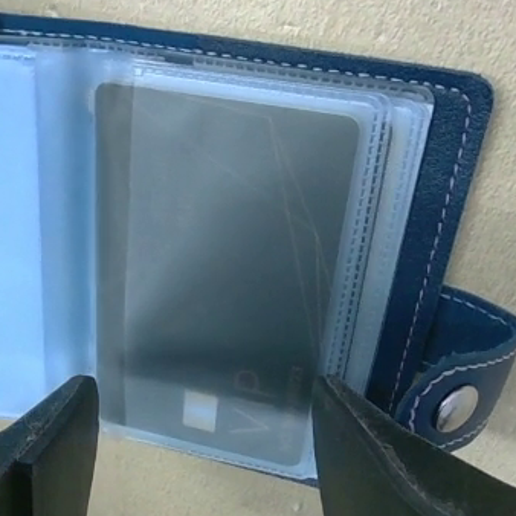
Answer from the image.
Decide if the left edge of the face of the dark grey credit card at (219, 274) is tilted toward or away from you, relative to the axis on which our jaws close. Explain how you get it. Normal (right, down, forward): (-0.17, 0.36, -0.92)
Line between the fingertips: (1.00, 0.00, 0.07)
Result: away
